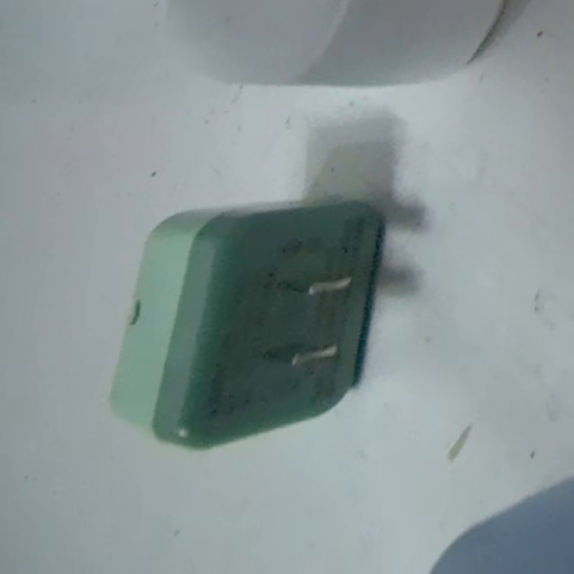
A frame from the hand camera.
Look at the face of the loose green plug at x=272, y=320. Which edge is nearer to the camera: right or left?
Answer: the left edge
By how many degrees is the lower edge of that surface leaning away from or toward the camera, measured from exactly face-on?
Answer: 9° away from the camera
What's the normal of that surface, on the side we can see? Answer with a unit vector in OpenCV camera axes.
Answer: (0.26, 0.14, -0.96)
